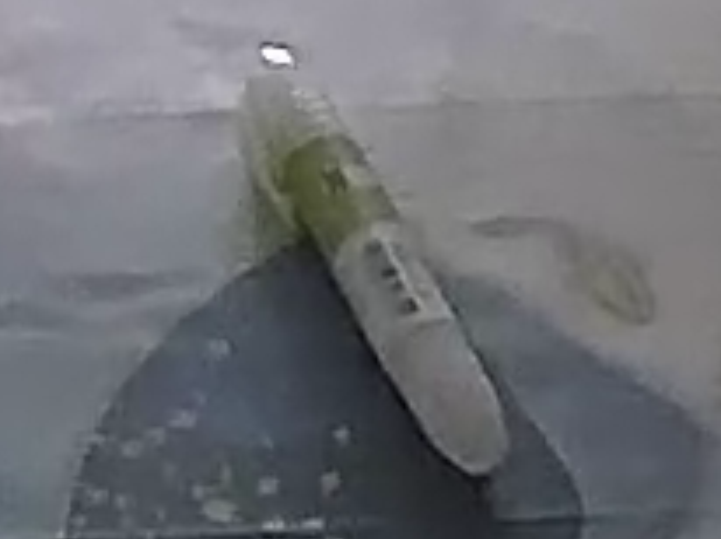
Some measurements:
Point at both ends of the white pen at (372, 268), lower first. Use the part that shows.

(506, 476) and (243, 58)

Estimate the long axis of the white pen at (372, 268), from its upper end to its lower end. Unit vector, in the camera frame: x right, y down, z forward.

(0.35, 0.55, -0.75)

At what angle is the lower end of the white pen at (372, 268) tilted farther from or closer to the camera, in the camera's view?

Closer by 49 degrees.

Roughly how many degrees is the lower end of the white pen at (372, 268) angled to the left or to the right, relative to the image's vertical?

Right by 32 degrees.

